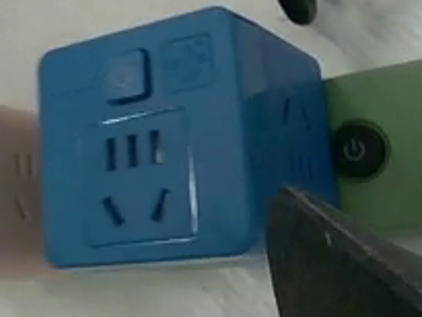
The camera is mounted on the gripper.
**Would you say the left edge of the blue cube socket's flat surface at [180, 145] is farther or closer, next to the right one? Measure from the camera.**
farther

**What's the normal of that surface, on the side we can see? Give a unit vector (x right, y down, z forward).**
x=-0.43, y=-0.10, z=-0.90

